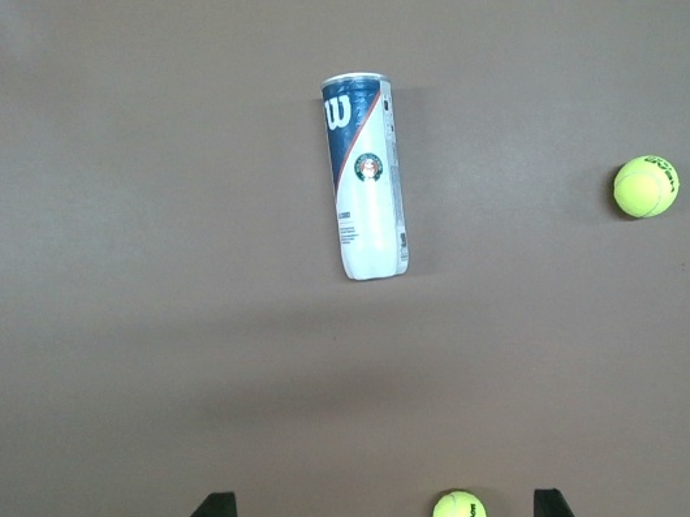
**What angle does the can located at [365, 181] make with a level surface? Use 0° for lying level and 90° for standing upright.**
0 deg

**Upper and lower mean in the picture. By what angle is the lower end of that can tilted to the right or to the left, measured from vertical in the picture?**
5 deg right

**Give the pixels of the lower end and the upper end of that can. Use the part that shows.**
[374, 278] and [355, 73]

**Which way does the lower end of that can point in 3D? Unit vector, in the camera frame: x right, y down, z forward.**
[0.09, 0.99, 0.06]

